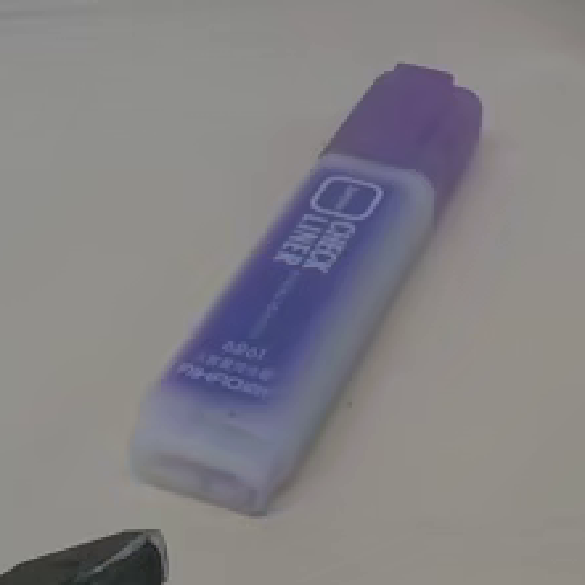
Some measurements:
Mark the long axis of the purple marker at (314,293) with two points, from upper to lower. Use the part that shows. (443,70) and (190,508)
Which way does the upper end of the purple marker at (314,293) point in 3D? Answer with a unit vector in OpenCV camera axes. (0.38, -0.63, 0.67)
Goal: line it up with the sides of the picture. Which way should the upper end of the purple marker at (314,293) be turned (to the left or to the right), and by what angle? turn it to the left by 30 degrees
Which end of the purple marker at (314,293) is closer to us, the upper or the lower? the lower end
